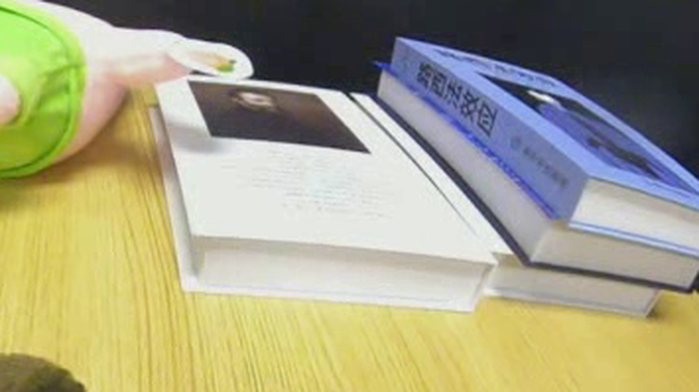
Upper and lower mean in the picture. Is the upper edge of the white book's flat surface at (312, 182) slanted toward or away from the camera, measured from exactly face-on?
Away
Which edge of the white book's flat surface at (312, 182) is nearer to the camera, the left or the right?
Left
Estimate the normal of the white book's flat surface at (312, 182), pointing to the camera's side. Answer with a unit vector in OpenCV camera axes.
x=0.28, y=-0.85, z=-0.45
